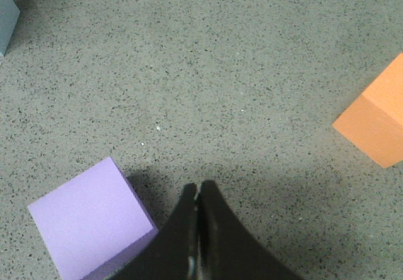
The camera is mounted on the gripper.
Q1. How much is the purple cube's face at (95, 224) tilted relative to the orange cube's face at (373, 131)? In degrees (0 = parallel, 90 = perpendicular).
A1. 90 degrees

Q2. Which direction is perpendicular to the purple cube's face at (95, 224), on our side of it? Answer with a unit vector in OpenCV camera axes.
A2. [0.03, -0.34, -0.94]

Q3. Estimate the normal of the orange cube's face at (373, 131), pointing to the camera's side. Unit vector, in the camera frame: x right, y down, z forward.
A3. [-0.72, 0.64, -0.27]

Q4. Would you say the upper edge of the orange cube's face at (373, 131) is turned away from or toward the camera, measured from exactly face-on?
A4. toward

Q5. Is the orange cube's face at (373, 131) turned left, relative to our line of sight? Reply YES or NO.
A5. YES

